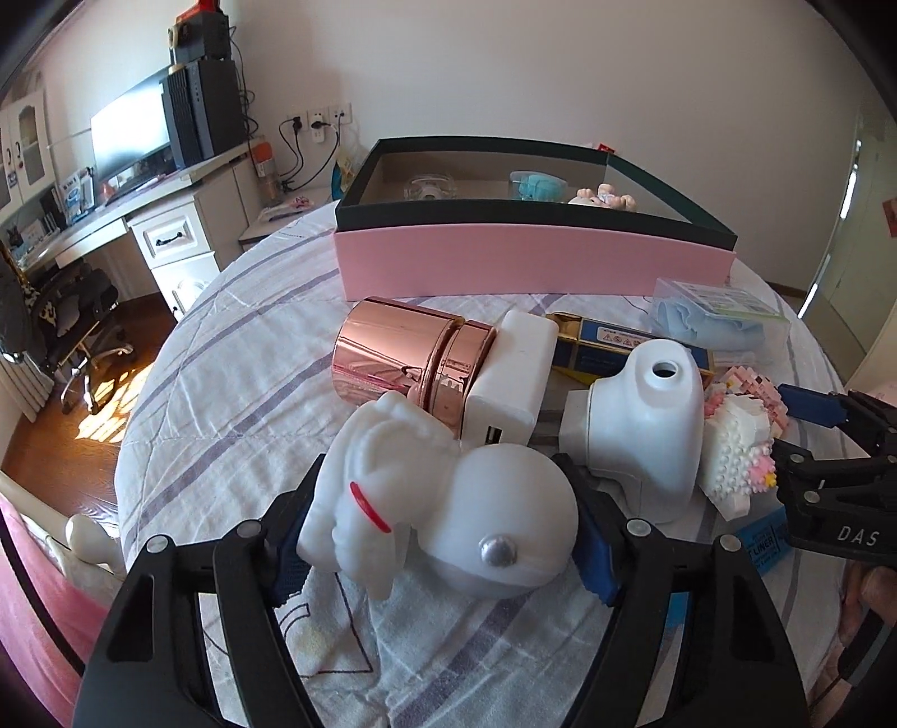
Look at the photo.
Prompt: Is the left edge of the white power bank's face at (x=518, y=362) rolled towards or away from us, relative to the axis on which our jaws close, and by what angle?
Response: 0°

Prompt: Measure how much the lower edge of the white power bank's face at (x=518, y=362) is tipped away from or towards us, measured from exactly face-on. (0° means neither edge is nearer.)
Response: towards us by 45°

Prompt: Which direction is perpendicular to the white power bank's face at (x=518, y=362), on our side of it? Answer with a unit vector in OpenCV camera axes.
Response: x=0.03, y=-0.69, z=-0.73

